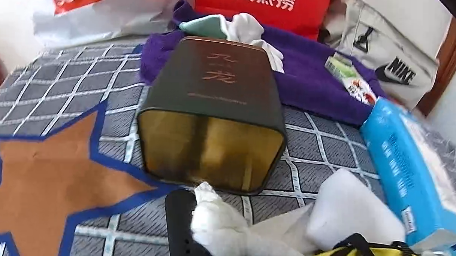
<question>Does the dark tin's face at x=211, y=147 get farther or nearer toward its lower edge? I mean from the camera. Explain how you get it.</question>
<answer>Normal (right, down, forward): [-0.06, 0.65, -0.76]
Result: Farther</answer>
